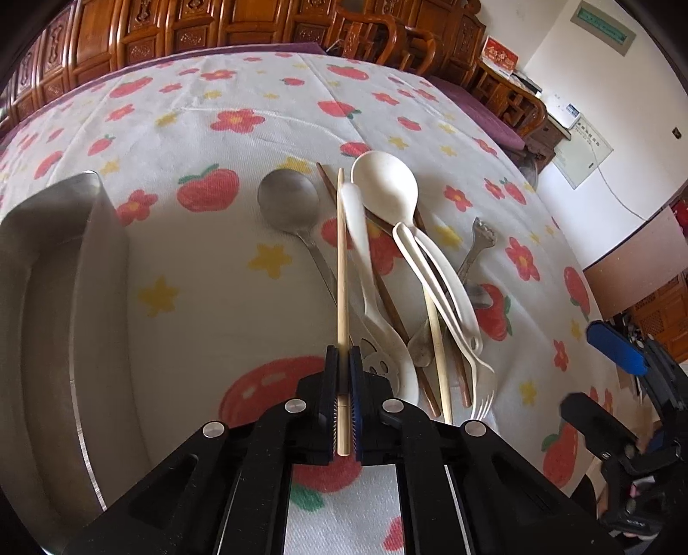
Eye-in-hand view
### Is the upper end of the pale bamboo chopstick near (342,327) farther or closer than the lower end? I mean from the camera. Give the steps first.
Ends: upper (341,198); lower (344,455)
Axis, lower to upper (right, down, forward): [-0.02, -0.81, 0.59]
Result: farther

